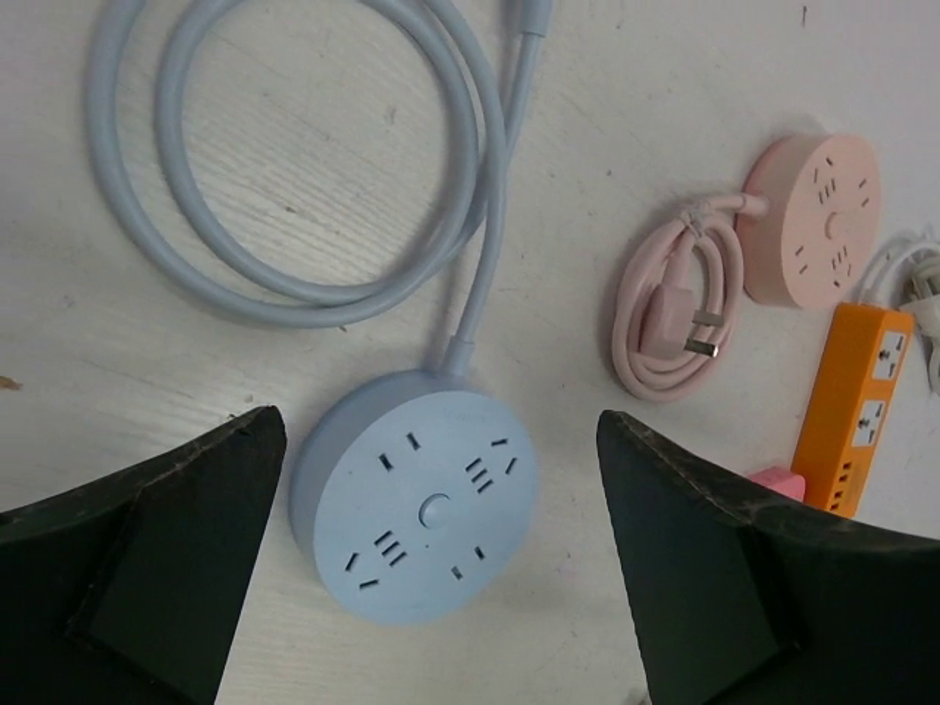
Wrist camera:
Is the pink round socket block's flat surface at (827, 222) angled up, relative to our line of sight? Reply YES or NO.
NO
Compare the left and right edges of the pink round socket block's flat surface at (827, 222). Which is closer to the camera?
the left edge
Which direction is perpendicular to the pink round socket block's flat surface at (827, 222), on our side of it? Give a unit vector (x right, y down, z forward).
x=0.52, y=0.22, z=-0.83
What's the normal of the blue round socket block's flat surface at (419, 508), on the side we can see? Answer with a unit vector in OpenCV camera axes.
x=0.52, y=0.22, z=-0.82
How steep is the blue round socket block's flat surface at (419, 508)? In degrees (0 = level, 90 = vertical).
0 deg
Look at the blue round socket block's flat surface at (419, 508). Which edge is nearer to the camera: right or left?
the left edge
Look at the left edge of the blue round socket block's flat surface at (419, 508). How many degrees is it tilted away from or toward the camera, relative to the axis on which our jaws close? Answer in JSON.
{"direction": "toward", "degrees": 31}
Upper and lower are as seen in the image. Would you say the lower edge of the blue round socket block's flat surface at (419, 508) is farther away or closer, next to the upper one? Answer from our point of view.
farther away
